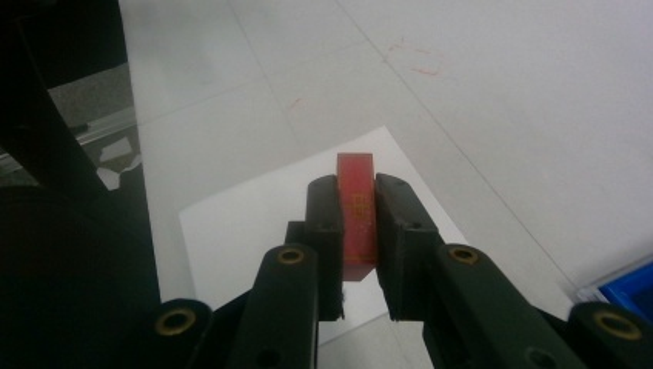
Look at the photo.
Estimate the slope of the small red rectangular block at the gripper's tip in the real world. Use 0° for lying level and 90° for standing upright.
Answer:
2°.
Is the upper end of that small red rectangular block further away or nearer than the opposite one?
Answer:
Further away.
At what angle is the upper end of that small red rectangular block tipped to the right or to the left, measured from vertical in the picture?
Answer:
To the left by 4°.
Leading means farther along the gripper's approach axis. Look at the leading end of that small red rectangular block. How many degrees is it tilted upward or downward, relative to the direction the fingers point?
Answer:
Upward by 43°.
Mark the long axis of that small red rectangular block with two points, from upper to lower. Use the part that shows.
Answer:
(x=355, y=152) and (x=363, y=280)
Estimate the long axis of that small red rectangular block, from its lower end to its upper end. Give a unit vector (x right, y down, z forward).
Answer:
(-0.01, -0.88, 0.48)
